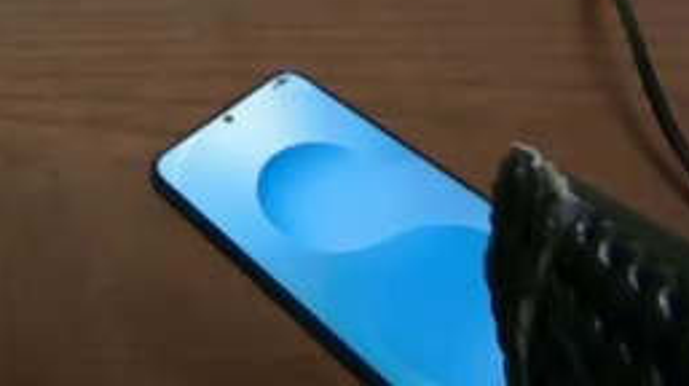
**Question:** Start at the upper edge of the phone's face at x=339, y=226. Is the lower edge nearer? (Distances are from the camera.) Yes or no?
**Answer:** yes

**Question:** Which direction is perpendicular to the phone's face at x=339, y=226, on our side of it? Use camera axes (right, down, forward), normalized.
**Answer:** x=0.07, y=-0.64, z=-0.77

